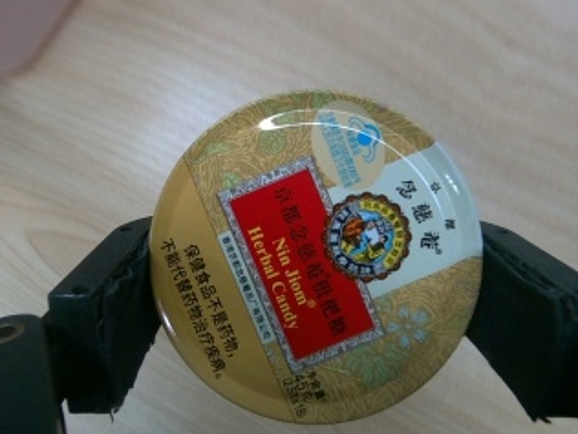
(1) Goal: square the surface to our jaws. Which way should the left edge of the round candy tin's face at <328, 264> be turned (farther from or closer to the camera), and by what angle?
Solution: Turn it 1 degree closer to the camera.
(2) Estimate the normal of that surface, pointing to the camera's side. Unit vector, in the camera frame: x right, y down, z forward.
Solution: x=0.02, y=0.04, z=-1.00
